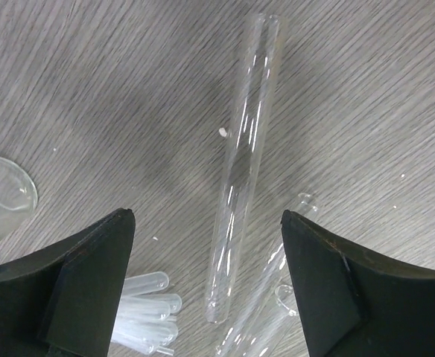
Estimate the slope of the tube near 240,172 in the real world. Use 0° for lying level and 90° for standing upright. 0°
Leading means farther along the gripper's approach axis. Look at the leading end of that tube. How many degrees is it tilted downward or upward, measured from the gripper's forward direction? Upward by 65°
